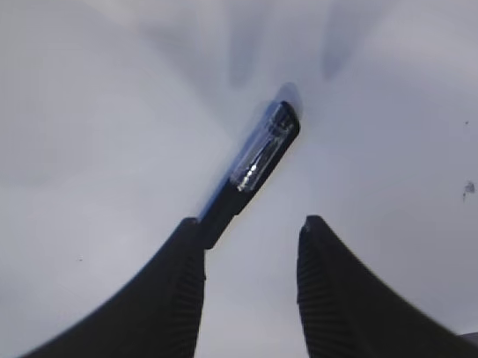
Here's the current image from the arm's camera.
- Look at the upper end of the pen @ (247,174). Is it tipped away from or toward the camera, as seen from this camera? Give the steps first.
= Ends: upper (295,108); lower (198,243)
Axis, lower to upper (right, down, forward): x=0.54, y=-0.76, z=-0.36
Result: toward the camera
